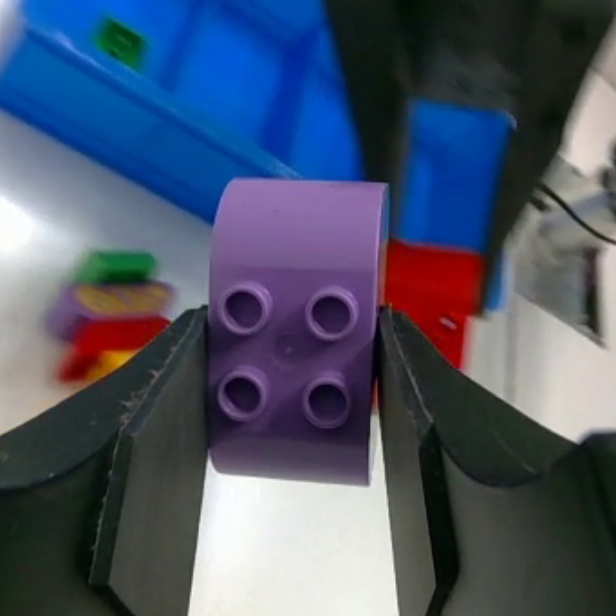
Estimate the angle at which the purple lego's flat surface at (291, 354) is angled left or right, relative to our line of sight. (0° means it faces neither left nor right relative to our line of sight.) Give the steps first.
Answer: Normal (right, down, forward): (-0.10, 0.18, -0.98)
Result: Left by 7 degrees
